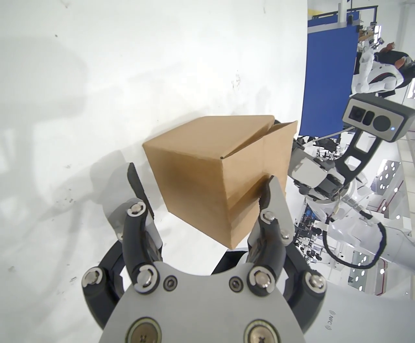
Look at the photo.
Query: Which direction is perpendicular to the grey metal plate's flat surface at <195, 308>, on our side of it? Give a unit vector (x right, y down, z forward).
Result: (-0.03, -0.89, -0.46)
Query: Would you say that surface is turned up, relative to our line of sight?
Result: yes
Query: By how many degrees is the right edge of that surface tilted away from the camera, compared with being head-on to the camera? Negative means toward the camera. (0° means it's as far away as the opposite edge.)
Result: -4
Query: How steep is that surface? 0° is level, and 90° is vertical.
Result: 86°
